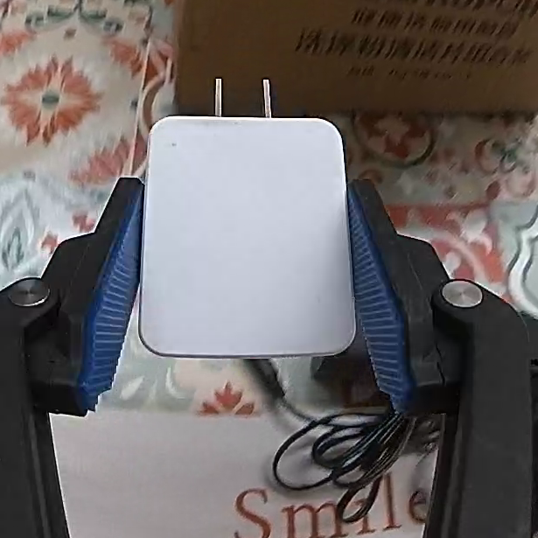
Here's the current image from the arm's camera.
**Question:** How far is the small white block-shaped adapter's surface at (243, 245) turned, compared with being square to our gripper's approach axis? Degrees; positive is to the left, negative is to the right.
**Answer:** -7

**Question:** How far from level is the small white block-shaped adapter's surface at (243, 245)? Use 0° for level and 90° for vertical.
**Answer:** 16 degrees.

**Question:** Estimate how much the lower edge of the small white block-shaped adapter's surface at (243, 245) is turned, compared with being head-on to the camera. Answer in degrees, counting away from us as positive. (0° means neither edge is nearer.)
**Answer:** -9

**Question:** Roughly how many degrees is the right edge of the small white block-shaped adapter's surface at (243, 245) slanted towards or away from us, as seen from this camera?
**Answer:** Away by 6 degrees.

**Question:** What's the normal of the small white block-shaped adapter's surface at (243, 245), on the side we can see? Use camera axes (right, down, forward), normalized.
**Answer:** (0.15, -0.11, -0.98)

